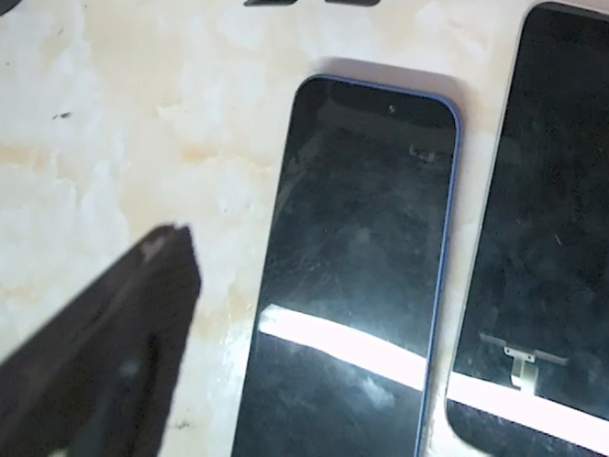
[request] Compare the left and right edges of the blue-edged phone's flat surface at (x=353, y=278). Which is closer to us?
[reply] The right edge
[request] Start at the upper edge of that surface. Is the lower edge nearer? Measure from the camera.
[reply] No
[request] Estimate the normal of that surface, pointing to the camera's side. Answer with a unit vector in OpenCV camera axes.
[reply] x=-0.46, y=0.21, z=-0.86
